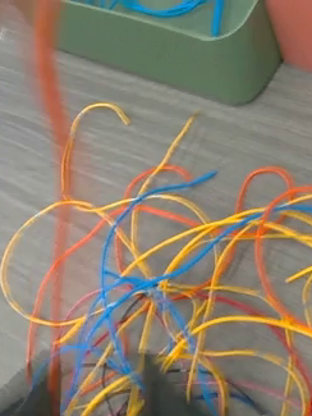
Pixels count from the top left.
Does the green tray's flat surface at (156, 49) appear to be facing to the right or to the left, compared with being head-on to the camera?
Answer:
left
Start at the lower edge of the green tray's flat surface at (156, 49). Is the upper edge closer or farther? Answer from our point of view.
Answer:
closer
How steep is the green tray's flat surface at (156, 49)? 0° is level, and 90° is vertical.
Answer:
89 deg
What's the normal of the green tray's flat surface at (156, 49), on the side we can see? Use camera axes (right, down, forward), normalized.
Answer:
[-0.51, 0.84, -0.18]
